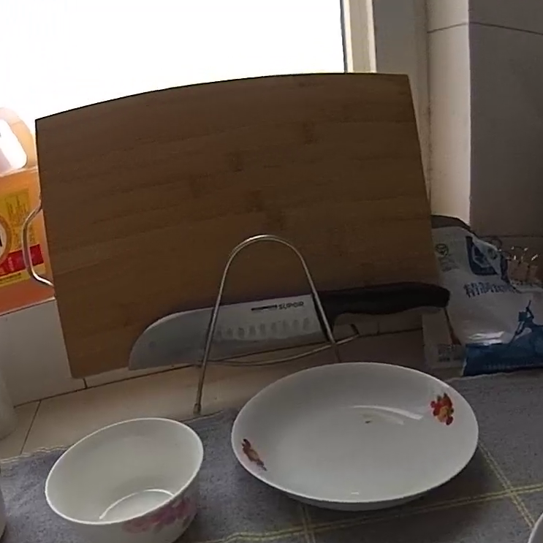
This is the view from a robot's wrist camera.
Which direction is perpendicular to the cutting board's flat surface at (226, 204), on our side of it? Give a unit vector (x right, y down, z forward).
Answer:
(0.15, -0.04, -0.99)
